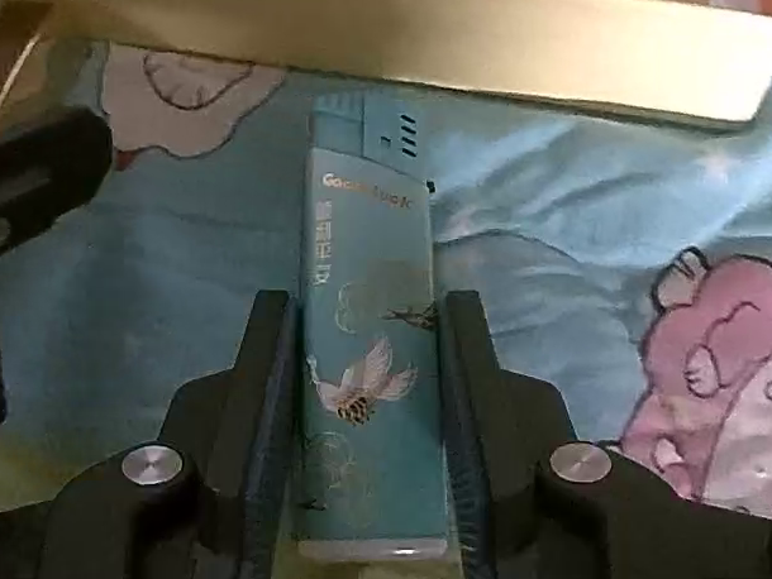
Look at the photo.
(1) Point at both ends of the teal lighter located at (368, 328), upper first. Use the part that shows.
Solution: (360, 95) and (376, 559)
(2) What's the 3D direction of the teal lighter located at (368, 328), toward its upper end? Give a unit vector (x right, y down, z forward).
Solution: [-0.04, -0.94, 0.34]
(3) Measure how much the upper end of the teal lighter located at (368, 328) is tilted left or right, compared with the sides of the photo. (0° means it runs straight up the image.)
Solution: 2 degrees left
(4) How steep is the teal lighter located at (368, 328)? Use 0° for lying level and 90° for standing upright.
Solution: 5 degrees
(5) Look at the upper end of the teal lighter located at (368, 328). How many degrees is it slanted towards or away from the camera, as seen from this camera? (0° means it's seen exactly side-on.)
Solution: 19 degrees away from the camera
